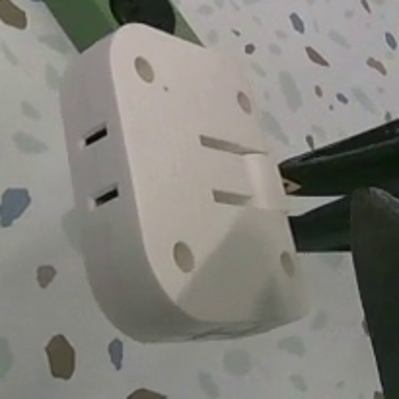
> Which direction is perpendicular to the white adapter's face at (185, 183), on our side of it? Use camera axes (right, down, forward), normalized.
(0.75, -0.33, -0.58)
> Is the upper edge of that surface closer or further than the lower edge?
further
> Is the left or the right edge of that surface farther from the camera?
right
